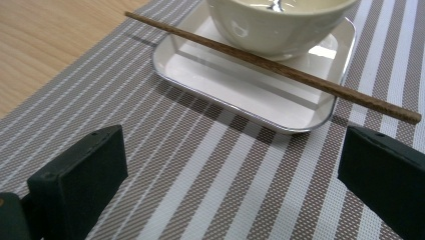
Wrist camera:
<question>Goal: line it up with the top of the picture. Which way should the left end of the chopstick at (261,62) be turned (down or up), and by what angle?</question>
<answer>turn it down by 20°</answer>
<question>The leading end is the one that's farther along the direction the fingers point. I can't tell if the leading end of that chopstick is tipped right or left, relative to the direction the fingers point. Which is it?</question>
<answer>left</answer>
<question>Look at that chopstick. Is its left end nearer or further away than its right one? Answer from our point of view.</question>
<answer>further away</answer>
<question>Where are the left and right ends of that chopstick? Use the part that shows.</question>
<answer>(124,13) and (420,120)</answer>
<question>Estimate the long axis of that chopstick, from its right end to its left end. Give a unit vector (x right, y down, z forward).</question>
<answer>x=-0.86, y=-0.42, z=0.29</answer>
